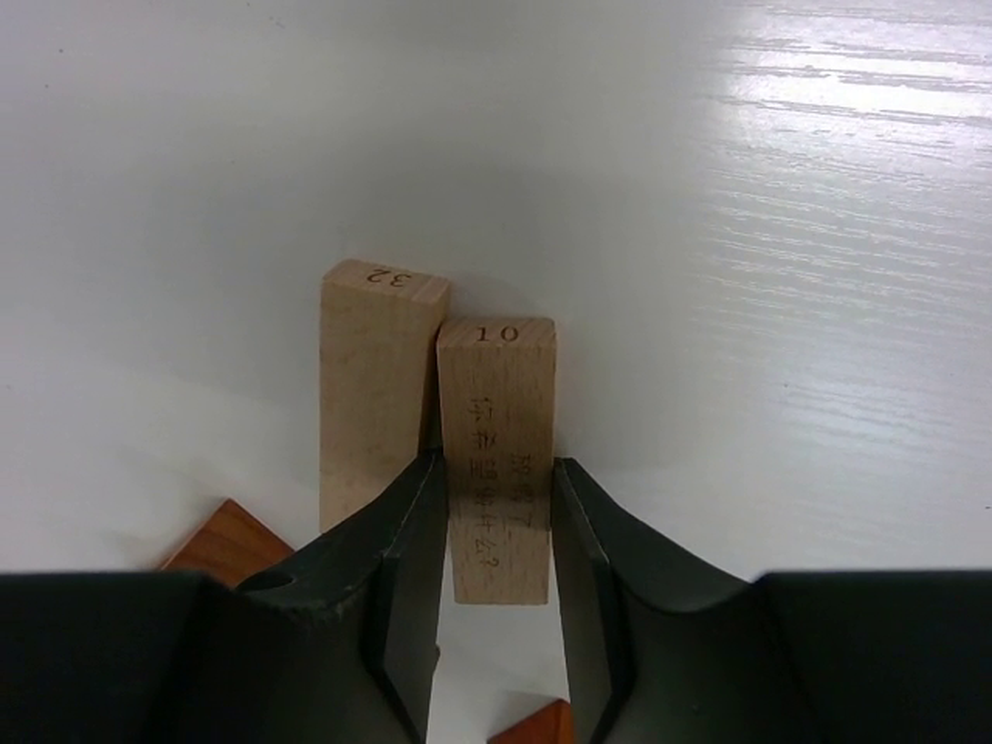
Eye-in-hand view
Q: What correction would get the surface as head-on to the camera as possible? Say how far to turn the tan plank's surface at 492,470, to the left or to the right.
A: Turn it right by 5°.
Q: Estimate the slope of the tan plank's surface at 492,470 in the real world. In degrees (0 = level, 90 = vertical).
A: 8°.
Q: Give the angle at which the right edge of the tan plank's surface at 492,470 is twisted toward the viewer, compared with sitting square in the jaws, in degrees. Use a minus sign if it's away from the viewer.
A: 3
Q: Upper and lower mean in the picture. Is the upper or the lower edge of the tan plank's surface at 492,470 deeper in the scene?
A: Lower.
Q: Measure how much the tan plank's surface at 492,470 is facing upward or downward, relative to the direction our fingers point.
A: Up by 23°.
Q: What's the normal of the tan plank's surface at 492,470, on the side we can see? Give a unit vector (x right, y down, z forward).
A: x=-0.07, y=0.42, z=-0.90
